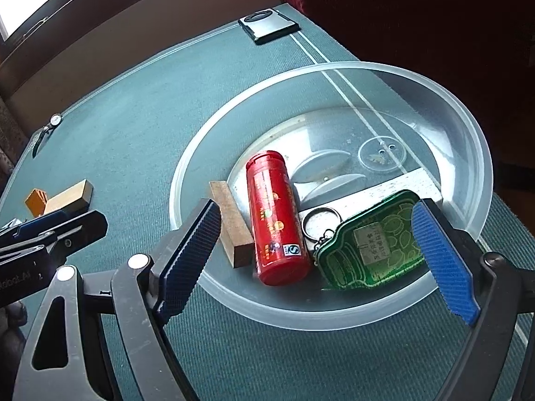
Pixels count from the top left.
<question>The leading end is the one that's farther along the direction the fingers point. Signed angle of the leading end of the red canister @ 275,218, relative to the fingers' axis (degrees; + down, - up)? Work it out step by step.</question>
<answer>Ends: upper 266,150; lower 285,284
Axis, lower to upper (right, down, forward): (-0.09, -0.80, 0.59)
Fingers: (0.16, -0.50, 0.85)
Result: -25</answer>
